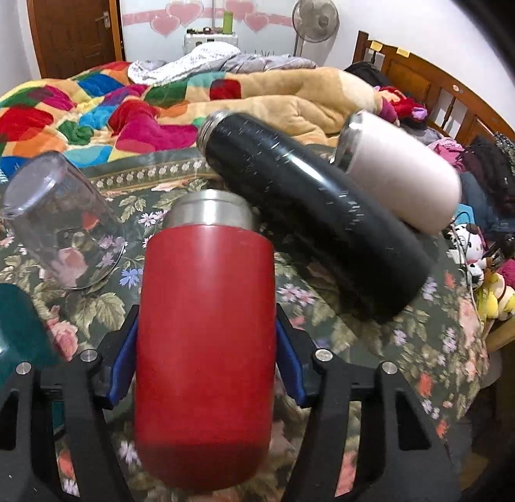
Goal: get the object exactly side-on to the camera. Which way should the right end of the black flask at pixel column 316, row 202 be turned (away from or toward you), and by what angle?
Turn it away from me by 18 degrees

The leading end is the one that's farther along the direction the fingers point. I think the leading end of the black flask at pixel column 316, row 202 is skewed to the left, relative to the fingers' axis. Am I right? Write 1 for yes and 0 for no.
1

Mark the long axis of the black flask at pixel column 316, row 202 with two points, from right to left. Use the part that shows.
column 412, row 299 and column 203, row 122

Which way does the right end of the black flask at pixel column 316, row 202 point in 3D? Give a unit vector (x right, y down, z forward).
[0.68, 0.68, -0.27]

